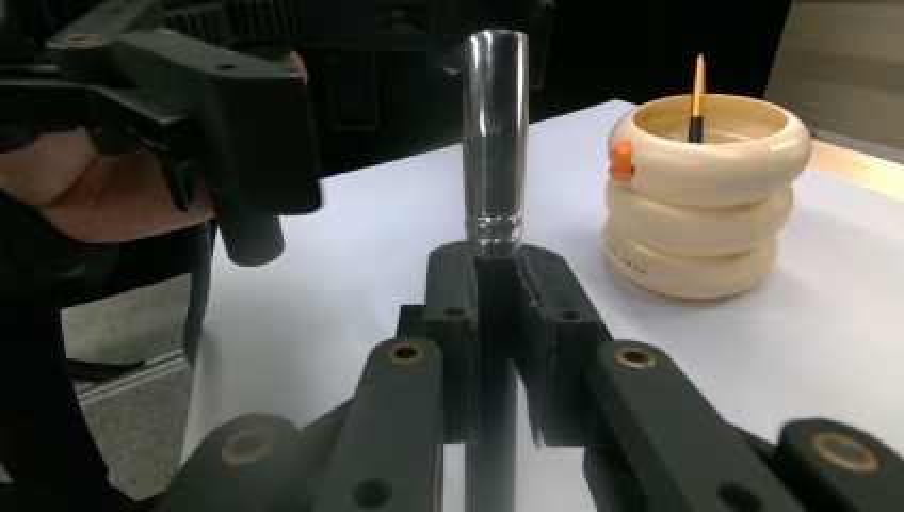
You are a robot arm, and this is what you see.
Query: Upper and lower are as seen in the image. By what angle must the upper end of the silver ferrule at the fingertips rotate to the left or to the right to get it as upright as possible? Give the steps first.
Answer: Ends: upper (497, 30); lower (493, 255)
Axis, lower to upper (right, down, forward): (0.00, -0.99, -0.17)
Up: (-0.14, -0.82, -0.56)
Result: Turn it left by 7°
